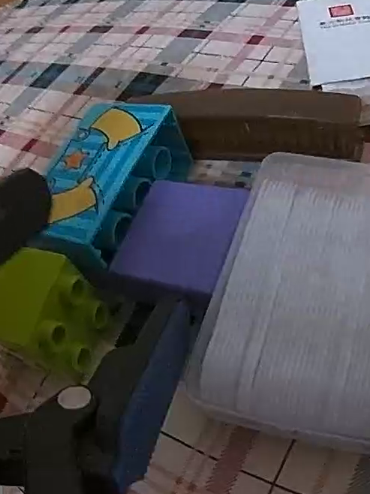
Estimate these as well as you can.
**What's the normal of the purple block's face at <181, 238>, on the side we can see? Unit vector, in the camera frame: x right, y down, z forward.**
[-0.31, -0.55, -0.78]

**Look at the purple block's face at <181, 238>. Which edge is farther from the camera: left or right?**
left

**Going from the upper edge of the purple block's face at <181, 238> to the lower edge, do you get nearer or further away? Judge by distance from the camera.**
nearer

